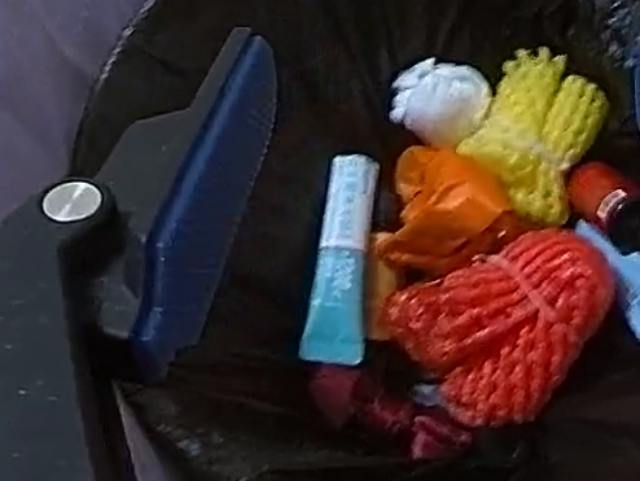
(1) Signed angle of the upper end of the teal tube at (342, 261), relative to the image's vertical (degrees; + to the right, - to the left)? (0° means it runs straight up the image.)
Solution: 6
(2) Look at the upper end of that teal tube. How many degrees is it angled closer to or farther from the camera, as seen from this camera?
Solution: 18° farther from the camera.
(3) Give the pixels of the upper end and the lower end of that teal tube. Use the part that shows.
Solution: (354, 154) and (330, 367)
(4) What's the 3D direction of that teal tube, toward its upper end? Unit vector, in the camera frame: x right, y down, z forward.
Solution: [0.13, -0.93, 0.33]
